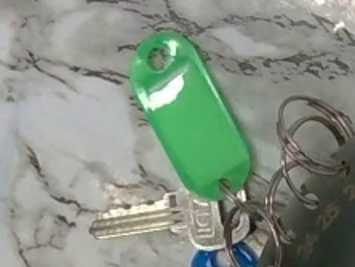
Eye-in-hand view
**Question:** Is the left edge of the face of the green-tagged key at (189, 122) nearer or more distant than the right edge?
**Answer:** More distant.

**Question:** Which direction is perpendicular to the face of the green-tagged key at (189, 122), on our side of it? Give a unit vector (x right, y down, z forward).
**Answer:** (-0.41, 0.00, -0.91)

